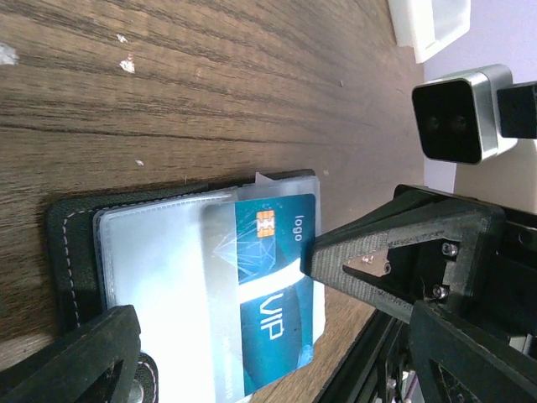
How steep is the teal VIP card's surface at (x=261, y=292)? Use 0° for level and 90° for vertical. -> 21°
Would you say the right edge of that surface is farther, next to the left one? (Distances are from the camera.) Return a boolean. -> True
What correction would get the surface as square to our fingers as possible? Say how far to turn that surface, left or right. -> Turn it left by 38°
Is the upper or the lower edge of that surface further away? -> Lower
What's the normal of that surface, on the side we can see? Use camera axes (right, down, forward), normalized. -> [0.59, 0.13, -0.79]
